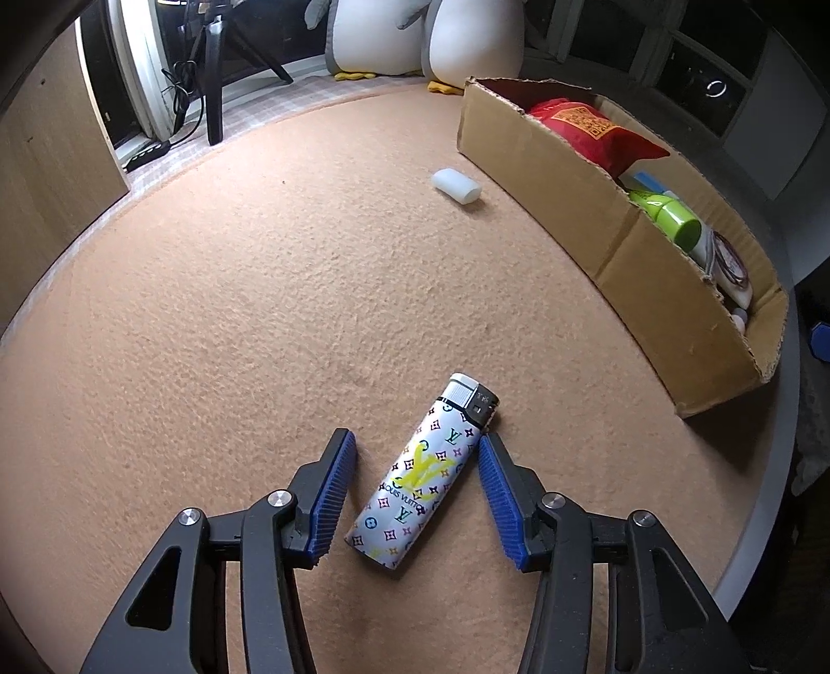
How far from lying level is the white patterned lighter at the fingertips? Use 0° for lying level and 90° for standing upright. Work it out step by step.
Ends: upper [477, 381]; lower [369, 559]
Axis, lower to upper (right, down, forward): (0.51, -0.76, 0.40)
Up: (0.05, -0.45, -0.89)
Result: 1 deg
